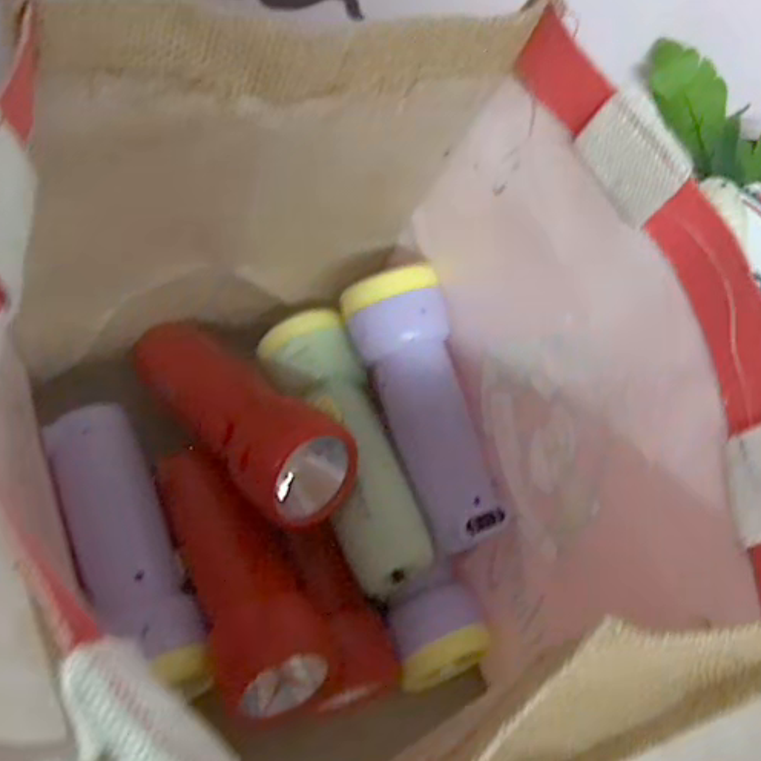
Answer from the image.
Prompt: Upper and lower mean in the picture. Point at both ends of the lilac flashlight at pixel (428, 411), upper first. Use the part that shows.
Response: (379, 274) and (476, 547)

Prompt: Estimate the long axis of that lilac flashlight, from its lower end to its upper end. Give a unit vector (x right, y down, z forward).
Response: (-0.35, -0.94, 0.02)

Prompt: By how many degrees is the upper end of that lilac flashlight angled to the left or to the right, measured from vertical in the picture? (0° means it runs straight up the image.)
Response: 20° to the left.

